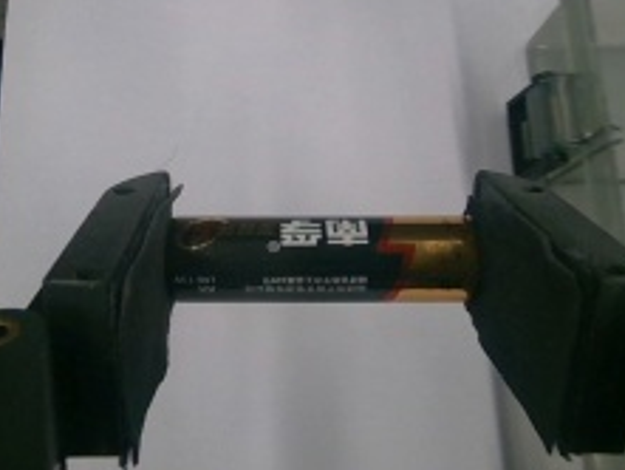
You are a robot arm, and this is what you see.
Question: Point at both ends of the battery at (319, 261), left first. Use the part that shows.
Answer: (167, 261) and (476, 261)

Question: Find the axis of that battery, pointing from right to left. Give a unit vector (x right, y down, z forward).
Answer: [-0.99, 0.00, -0.11]

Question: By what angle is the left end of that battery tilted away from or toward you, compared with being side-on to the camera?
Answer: 7 deg toward

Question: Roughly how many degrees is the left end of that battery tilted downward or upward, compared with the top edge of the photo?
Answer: 0 deg

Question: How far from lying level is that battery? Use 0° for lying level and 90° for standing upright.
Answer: 1 deg

